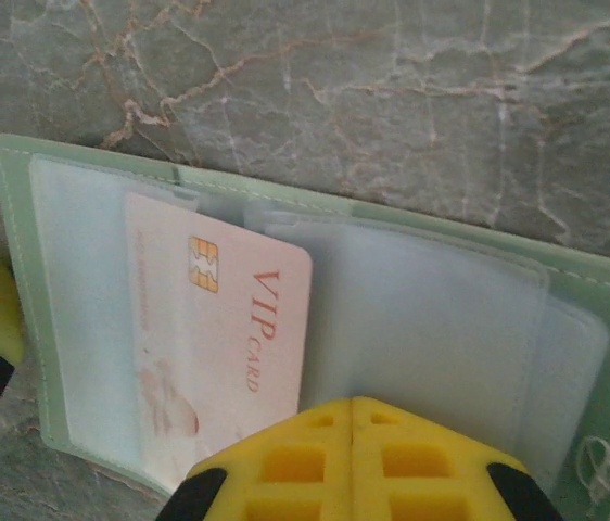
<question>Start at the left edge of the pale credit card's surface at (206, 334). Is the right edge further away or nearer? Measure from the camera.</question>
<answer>Nearer</answer>
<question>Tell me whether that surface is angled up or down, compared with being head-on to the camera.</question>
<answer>Down</answer>
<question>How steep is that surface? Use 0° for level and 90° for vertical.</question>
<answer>1 degree</answer>
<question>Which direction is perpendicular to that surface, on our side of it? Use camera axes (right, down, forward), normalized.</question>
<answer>x=-0.51, y=0.26, z=-0.82</answer>
